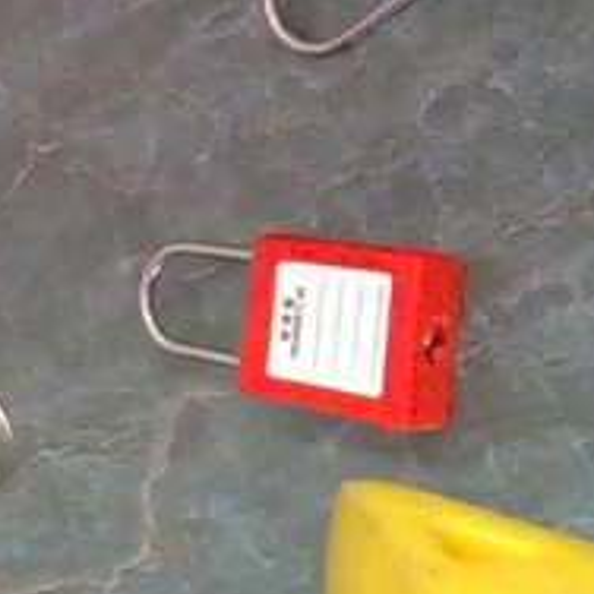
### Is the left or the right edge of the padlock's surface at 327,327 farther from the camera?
Left.

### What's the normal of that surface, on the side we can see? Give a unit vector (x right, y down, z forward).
[-0.55, -0.03, -0.83]

